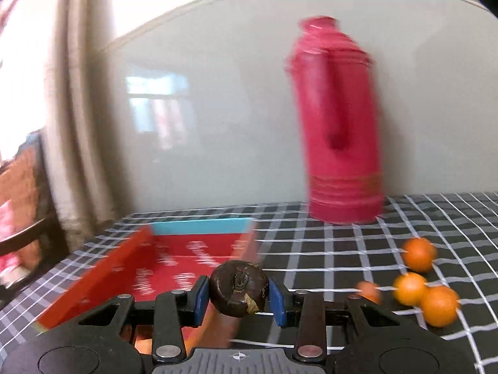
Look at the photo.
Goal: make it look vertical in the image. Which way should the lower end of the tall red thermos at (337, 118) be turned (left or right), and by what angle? Turn it 7° left
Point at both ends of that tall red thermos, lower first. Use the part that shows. (343, 224) and (317, 16)
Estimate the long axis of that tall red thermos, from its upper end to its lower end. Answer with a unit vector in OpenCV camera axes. (0.16, 0.95, 0.28)
